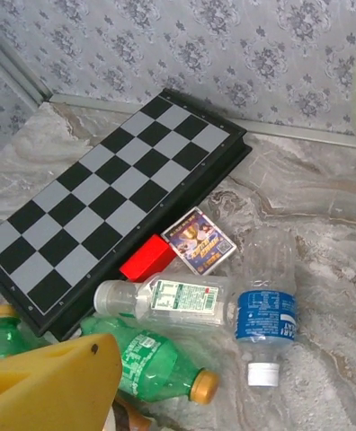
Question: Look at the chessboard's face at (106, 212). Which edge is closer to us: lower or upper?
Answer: The lower edge

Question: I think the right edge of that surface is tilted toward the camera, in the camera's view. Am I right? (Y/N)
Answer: Y

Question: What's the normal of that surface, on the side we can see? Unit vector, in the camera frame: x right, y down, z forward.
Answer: [-0.36, -0.50, -0.79]

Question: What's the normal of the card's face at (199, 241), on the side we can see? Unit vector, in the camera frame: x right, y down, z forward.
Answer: [-0.35, -0.49, -0.80]

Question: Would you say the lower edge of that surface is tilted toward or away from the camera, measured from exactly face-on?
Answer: Toward the camera

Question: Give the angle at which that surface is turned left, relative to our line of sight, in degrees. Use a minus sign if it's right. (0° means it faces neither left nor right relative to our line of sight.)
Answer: 20

